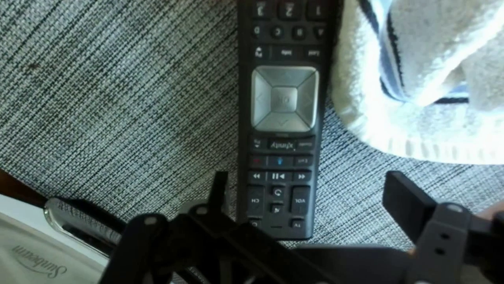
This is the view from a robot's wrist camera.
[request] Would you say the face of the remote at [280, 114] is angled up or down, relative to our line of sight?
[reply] down
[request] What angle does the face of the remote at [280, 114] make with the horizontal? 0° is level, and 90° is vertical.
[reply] 3 degrees
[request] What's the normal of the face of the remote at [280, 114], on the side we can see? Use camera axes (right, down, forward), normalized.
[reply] [-0.02, 0.36, -0.93]
